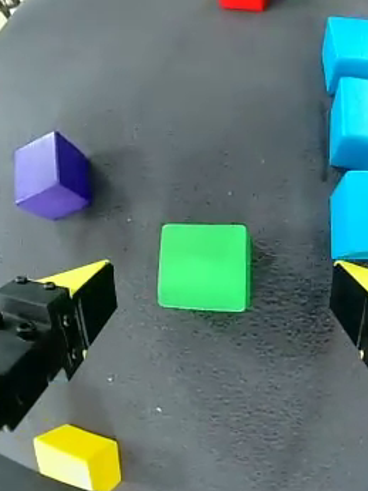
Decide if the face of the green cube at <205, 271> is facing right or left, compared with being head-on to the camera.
Left

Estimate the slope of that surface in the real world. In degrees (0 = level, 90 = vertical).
0 degrees

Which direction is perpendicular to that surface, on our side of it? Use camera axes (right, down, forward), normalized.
[-0.26, -0.14, -0.95]

